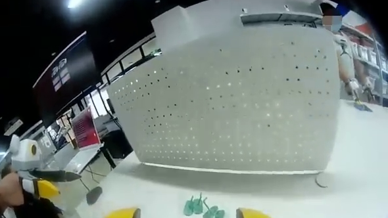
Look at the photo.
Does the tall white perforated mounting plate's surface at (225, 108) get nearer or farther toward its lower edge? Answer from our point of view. farther
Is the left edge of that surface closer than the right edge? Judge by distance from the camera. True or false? false
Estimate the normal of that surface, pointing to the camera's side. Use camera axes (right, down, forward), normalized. (-0.39, 0.34, -0.85)
